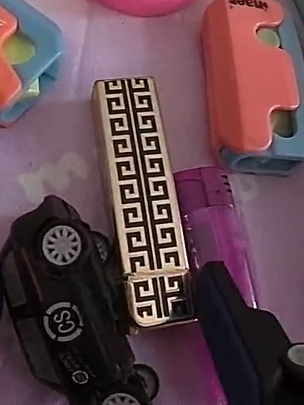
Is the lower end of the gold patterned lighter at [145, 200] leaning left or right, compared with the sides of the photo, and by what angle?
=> 10 degrees right
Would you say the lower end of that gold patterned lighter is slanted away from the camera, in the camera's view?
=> nope
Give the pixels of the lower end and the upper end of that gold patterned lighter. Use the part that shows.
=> [165, 326] and [122, 75]
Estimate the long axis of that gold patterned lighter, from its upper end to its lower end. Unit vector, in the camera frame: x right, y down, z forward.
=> x=0.17, y=0.96, z=-0.24
